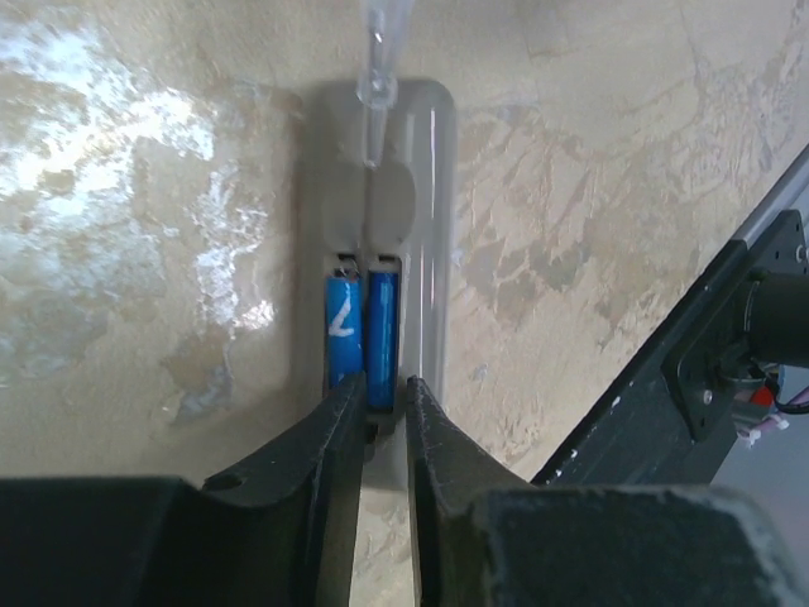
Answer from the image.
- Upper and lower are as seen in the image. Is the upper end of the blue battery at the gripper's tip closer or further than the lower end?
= Closer.
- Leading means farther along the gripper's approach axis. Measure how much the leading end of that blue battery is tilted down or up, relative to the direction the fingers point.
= Up by 48 degrees.
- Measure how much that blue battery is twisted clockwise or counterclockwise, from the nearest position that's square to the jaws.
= Clockwise by 3 degrees.
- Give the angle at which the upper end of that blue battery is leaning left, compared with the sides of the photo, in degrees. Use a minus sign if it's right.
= -2
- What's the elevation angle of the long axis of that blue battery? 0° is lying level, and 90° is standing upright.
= 1 degree.
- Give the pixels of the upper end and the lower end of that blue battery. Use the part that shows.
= <385, 263> and <380, 409>
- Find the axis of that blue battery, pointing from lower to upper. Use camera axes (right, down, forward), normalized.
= [0.04, -0.99, -0.09]
